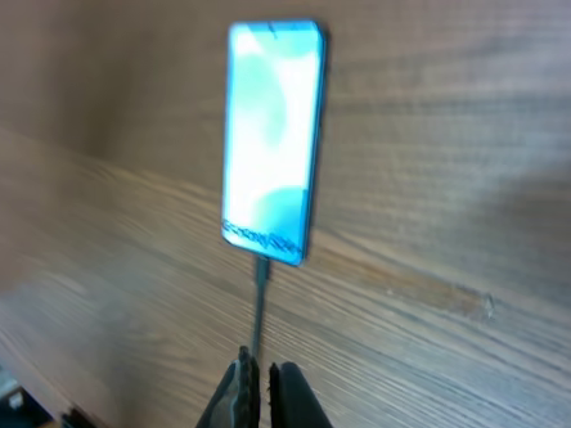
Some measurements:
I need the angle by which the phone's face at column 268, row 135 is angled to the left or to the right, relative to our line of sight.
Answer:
left by 37 degrees
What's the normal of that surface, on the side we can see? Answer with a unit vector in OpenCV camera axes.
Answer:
[-0.57, 0.17, -0.80]
